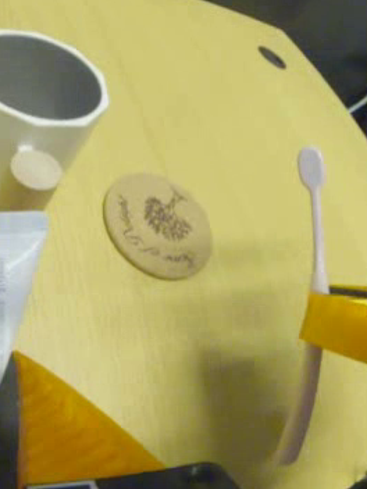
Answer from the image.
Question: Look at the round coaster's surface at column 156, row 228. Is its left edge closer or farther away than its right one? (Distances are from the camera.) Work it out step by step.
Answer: Normal (right, down, forward): [0.58, -0.44, -0.68]
Result: Closer

